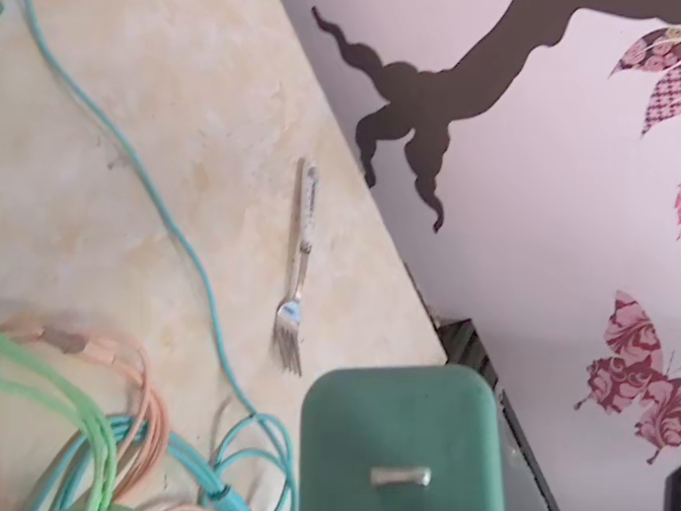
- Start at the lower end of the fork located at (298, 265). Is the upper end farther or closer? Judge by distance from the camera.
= farther
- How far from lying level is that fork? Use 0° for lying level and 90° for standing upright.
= 2°
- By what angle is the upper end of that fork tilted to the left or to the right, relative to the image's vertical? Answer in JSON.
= {"direction": "right", "degrees": 8}
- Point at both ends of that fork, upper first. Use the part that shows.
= (313, 160) and (282, 372)
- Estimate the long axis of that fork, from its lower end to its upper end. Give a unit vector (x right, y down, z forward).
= [0.10, -0.85, 0.52]
